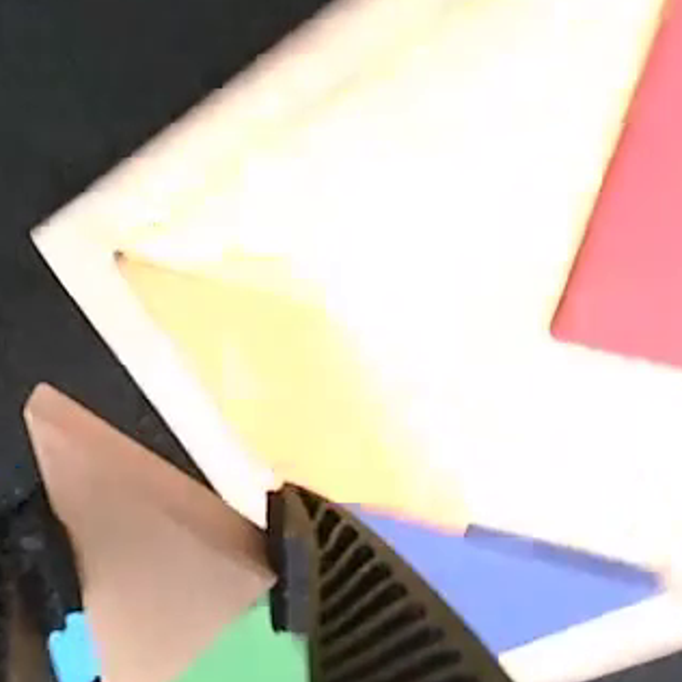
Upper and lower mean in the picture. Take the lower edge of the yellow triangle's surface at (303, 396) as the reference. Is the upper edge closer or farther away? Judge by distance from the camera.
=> closer
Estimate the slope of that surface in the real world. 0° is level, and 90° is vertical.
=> 1 deg
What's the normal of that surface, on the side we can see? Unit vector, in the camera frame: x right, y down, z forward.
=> x=0.01, y=0.43, z=-0.90
